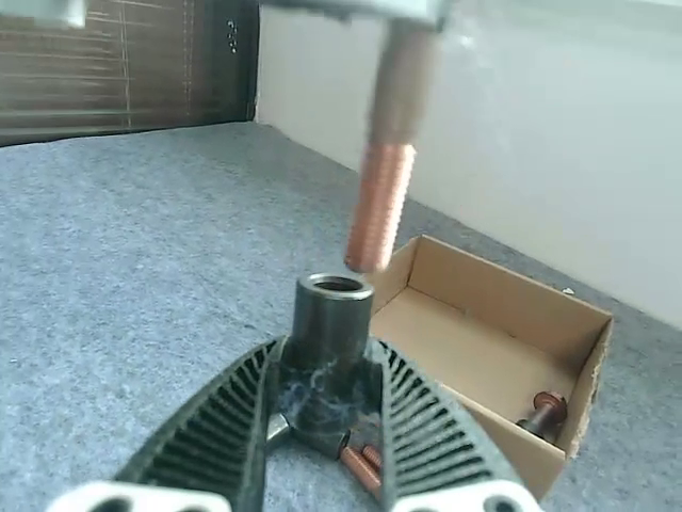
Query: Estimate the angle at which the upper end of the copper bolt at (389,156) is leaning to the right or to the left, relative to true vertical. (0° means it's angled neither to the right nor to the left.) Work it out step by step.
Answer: Ends: upper (412,23); lower (368,274)
Axis, lower to upper (right, down, forward): (0.13, -0.89, -0.43)
Up: (0.12, -0.86, -0.50)
Result: 0°.
